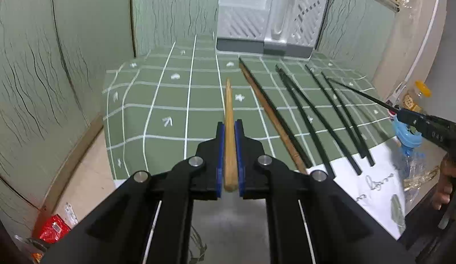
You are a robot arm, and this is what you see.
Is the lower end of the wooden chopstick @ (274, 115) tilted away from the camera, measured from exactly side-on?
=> no
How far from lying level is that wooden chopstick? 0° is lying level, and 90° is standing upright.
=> 1°
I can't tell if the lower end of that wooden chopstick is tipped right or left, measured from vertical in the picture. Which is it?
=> right
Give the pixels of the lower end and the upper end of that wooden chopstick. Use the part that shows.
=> (308, 172) and (238, 59)
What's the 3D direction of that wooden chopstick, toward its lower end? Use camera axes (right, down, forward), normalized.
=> x=0.28, y=0.78, z=-0.57
